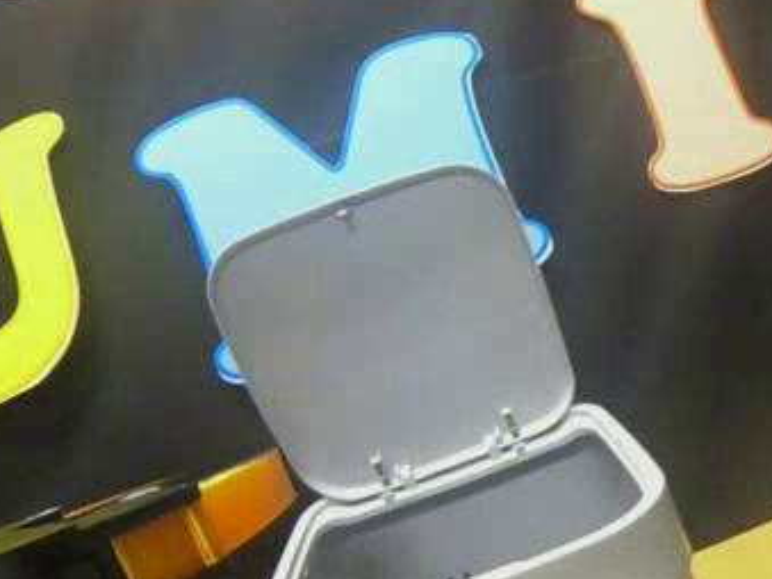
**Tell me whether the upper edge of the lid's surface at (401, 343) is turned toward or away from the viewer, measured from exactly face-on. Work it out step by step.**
Normal (right, down, forward): x=-0.02, y=0.16, z=-0.99
Result: Toward the viewer

